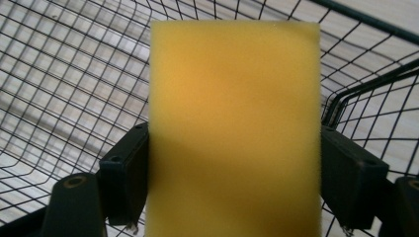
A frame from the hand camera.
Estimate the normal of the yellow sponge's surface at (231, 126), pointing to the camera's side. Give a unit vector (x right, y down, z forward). [-0.01, 0.00, -1.00]
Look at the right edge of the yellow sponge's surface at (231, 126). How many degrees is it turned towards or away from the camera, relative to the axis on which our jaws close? Towards the camera by 1 degree
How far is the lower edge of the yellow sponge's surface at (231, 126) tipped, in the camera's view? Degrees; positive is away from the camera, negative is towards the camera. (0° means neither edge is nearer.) 2
